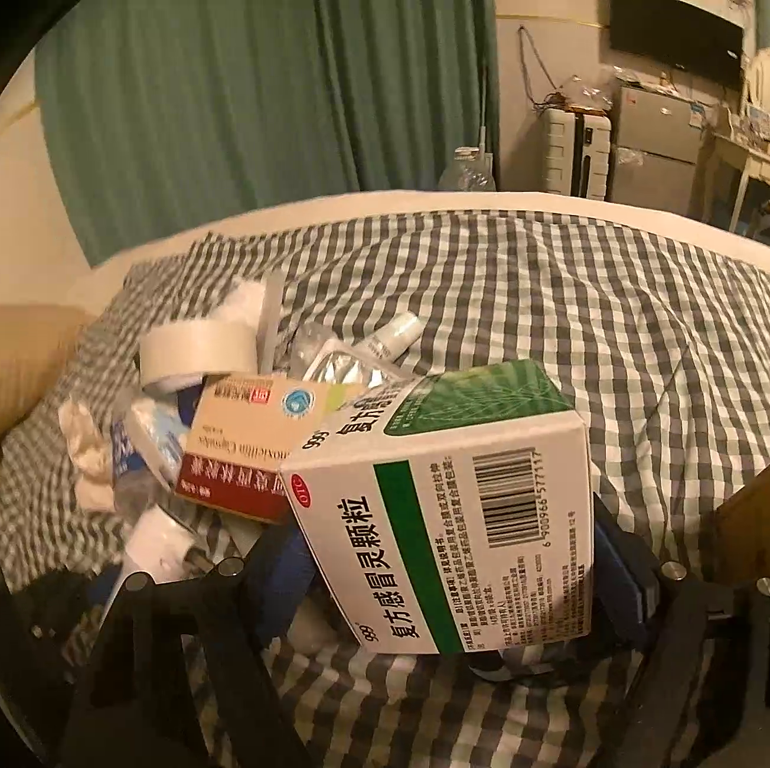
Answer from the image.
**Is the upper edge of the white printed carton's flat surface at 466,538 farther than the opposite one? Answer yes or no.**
no

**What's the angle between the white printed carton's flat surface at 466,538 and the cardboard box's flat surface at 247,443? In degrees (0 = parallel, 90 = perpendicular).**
41°

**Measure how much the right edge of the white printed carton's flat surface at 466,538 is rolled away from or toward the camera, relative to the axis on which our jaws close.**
toward by 3°

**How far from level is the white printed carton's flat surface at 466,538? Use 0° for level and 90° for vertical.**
52°

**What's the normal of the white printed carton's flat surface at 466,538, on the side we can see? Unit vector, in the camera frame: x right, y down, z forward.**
(-0.22, 0.22, -0.95)

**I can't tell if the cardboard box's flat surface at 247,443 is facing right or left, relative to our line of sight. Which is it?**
left

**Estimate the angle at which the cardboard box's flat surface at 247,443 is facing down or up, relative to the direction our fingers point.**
up by 41°

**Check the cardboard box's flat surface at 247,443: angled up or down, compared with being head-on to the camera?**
up

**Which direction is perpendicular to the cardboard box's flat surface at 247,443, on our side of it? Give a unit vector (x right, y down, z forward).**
(-0.15, -0.47, -0.87)

